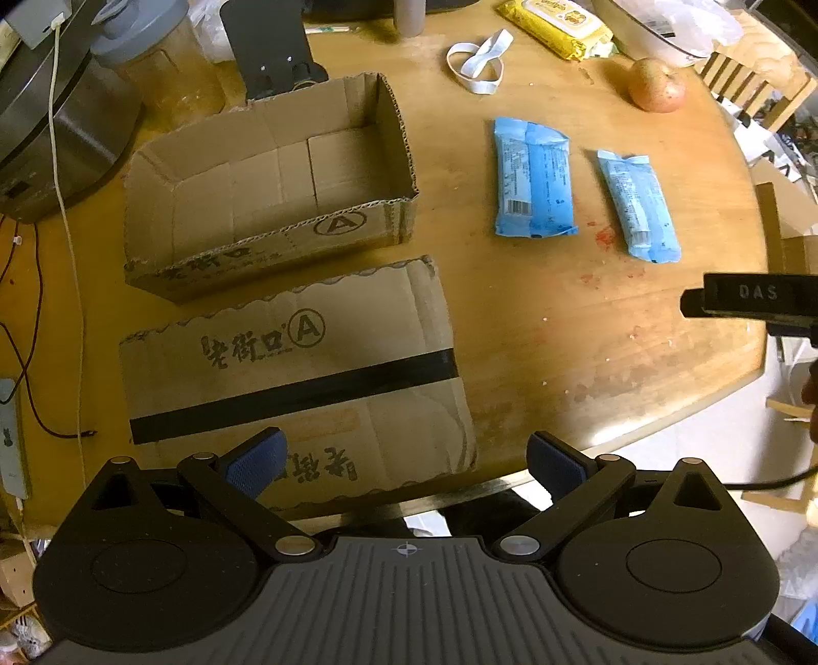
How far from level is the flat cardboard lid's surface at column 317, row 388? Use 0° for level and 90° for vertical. 1 degree.
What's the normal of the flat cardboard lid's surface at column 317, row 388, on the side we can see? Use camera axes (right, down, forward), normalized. [0.04, -0.11, -0.99]
